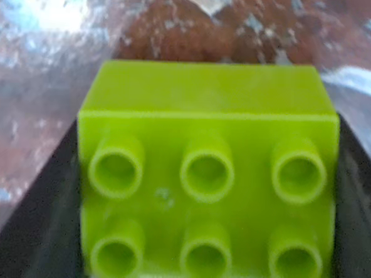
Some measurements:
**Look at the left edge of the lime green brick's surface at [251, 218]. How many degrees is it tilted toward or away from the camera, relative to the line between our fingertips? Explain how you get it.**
Normal (right, down, forward): [-0.05, 0.48, -0.87]
Line between the fingertips: [1.00, 0.00, -0.04]
Result: 1° away.

